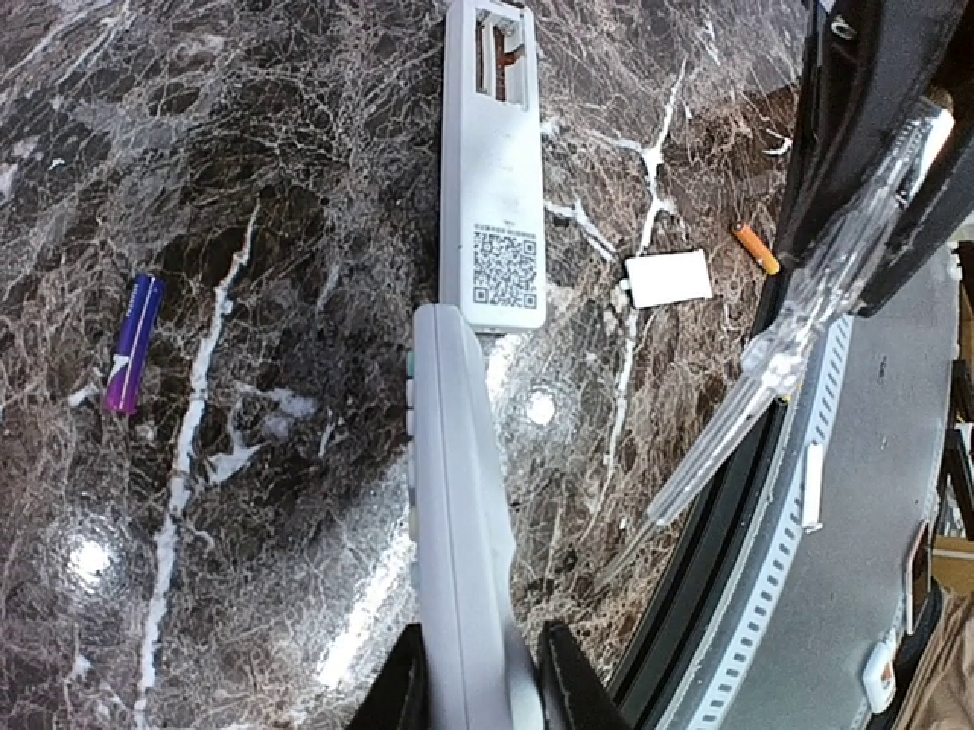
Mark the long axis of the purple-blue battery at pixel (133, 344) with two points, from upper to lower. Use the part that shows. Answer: (153, 276) and (117, 412)
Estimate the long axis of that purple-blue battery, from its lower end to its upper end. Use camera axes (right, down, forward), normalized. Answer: x=0.19, y=-0.97, z=0.18
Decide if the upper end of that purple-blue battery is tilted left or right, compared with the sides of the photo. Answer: Right
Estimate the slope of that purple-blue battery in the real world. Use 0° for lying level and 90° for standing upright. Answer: 1°
